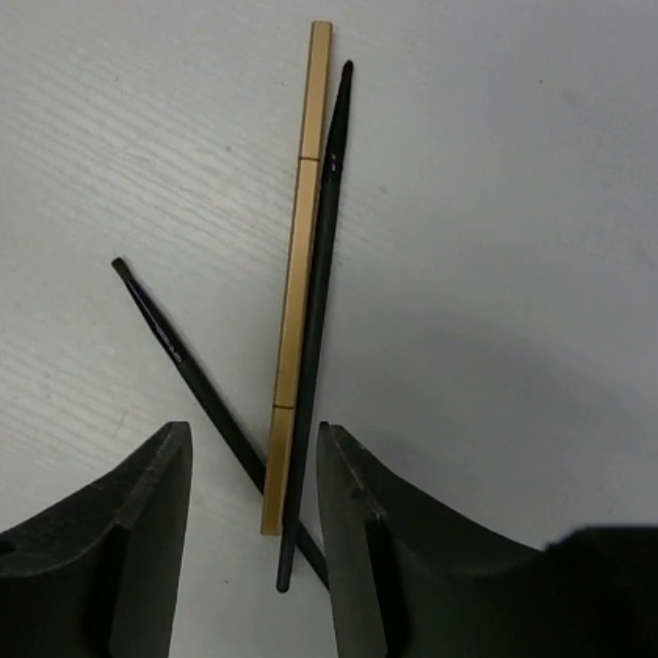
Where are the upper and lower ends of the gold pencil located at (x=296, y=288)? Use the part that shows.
(x=323, y=22) and (x=270, y=534)
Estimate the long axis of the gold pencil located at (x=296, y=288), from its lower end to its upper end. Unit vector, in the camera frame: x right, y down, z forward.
[0.10, -0.99, -0.02]
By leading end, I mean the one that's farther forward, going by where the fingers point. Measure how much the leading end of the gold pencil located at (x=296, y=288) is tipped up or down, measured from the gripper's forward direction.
45 degrees up.
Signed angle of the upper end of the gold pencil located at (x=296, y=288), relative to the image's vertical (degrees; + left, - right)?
-6
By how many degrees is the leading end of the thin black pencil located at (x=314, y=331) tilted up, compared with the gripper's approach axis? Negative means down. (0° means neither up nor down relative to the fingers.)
47
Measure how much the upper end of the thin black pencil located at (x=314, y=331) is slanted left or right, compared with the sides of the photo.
7 degrees right.
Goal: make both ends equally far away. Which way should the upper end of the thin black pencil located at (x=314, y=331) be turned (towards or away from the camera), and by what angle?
Turn it 4 degrees away from the camera.
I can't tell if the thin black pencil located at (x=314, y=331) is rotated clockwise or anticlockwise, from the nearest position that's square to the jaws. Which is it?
Clockwise.
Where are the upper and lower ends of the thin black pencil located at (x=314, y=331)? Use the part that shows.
(x=345, y=61) and (x=282, y=591)
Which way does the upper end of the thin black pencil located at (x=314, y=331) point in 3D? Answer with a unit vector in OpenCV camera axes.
[0.12, -0.99, -0.05]
